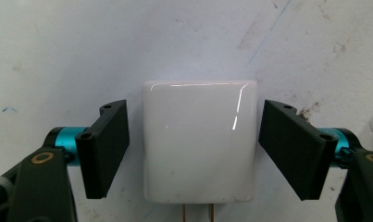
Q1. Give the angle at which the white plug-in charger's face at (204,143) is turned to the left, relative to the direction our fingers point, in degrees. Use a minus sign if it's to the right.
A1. 0

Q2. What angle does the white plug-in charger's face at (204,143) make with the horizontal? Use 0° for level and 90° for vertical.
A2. 3 degrees

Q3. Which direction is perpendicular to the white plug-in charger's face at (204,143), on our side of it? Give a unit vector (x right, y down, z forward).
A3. [0.05, 0.01, -1.00]

